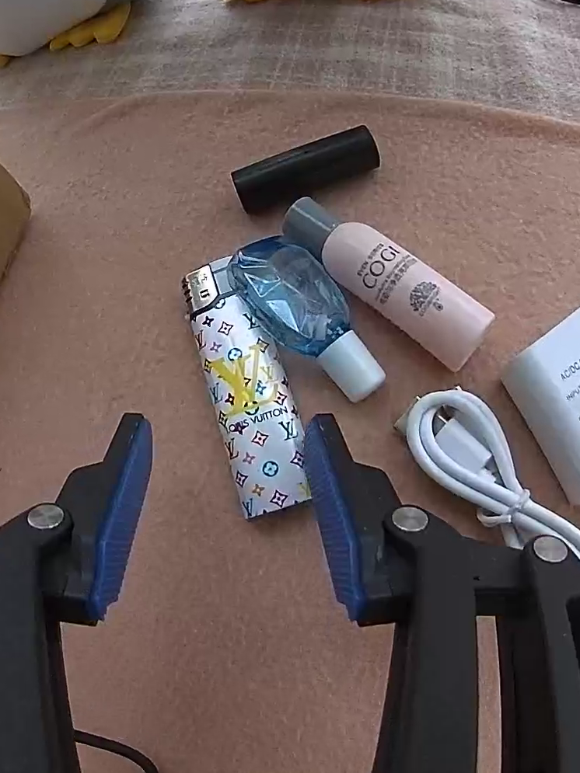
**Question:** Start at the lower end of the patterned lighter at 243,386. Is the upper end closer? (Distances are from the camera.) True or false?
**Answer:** False.

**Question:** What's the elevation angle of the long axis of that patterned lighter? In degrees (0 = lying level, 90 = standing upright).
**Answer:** 2 deg.

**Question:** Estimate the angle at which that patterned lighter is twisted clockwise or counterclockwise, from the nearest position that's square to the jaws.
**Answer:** CCW by 22 deg.

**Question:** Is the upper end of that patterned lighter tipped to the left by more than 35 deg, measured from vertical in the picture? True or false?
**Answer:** False.

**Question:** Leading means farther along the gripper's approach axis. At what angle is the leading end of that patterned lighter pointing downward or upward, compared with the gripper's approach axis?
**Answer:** Up by 48 deg.

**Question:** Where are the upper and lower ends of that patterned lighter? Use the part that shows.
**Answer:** 203,264 and 284,508

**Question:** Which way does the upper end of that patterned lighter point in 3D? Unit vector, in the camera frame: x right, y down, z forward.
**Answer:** (-0.33, -0.91, 0.23)

